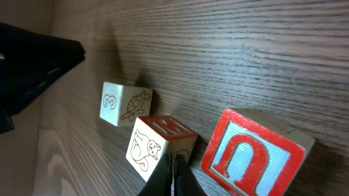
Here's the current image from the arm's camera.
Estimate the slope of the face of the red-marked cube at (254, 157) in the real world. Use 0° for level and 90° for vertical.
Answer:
5°
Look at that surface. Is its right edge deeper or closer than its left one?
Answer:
closer
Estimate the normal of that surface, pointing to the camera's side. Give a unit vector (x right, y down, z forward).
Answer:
[-0.72, -0.09, -0.68]
